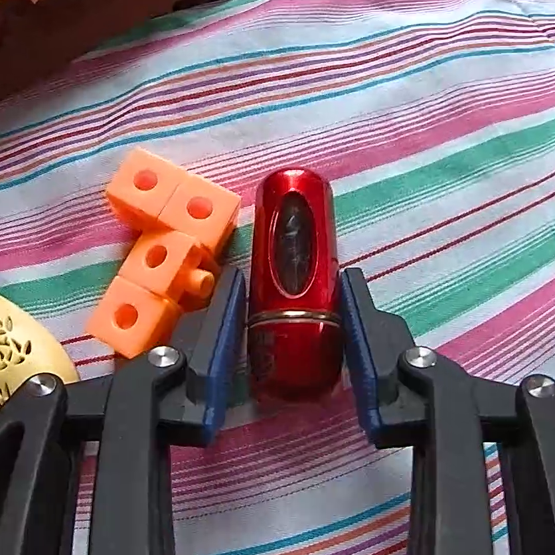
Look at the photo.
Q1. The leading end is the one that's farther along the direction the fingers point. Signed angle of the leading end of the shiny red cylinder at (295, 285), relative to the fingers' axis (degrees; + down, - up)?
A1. -41

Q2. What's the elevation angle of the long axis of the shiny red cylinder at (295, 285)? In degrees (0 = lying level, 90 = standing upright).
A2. 0°.

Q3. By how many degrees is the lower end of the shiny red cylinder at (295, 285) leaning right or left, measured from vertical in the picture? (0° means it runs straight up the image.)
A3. 0°.

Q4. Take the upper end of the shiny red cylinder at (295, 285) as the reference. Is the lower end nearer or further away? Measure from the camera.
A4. Nearer.

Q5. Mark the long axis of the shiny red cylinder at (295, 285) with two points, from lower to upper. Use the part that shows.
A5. (295, 400) and (295, 168)

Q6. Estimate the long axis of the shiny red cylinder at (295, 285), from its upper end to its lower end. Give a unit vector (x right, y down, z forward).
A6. x=-0.02, y=0.95, z=-0.31

